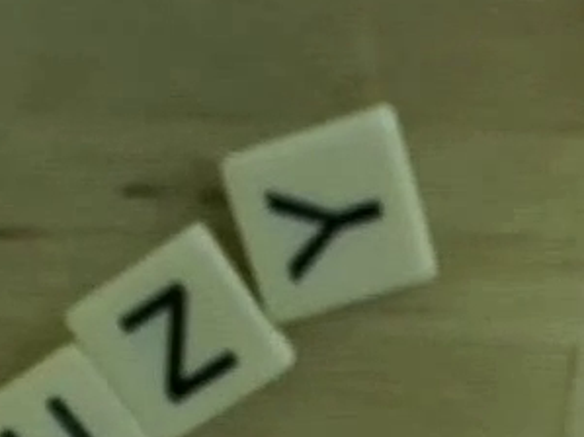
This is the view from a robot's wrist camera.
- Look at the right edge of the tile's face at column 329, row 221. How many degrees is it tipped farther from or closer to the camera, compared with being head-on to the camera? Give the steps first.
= Normal (right, down, forward): [-0.02, 0.20, -0.98]
Result: 0°
